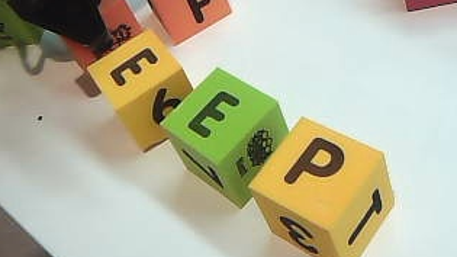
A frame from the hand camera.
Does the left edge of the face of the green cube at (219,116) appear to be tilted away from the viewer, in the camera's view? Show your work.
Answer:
Normal (right, down, forward): (-0.28, -0.57, -0.77)
Result: Yes
